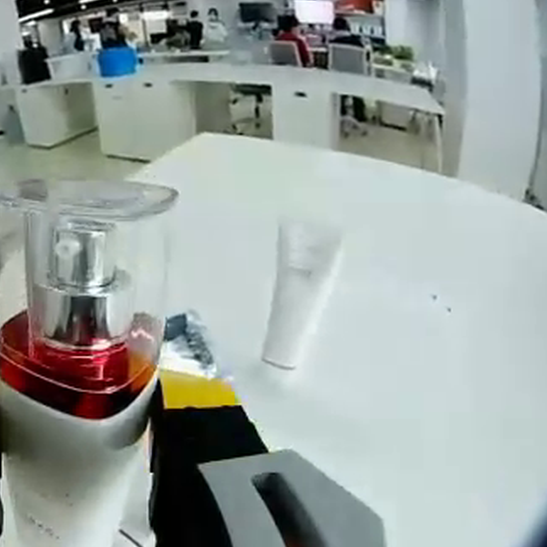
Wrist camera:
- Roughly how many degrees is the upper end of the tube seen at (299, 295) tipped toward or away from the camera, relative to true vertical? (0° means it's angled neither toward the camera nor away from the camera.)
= Away by 4°
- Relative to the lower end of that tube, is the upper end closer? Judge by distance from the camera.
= Yep
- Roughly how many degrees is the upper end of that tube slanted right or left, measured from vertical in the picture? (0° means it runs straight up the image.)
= Right by 14°
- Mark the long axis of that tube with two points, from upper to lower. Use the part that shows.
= (315, 222) and (277, 367)
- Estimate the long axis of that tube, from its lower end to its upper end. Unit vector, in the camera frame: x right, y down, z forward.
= (0.15, -0.83, -0.54)
